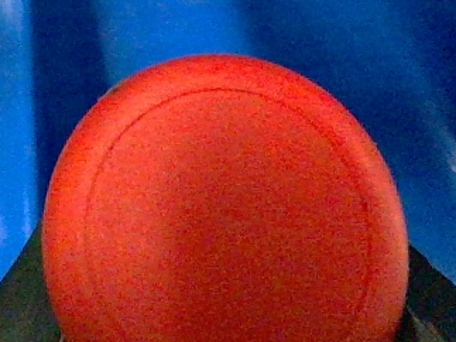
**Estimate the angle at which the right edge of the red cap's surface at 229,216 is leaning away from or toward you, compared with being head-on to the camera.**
10 degrees away from me

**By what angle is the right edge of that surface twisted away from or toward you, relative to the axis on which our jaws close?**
3 degrees away from me

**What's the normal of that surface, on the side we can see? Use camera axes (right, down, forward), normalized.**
x=0.18, y=0.05, z=-0.98

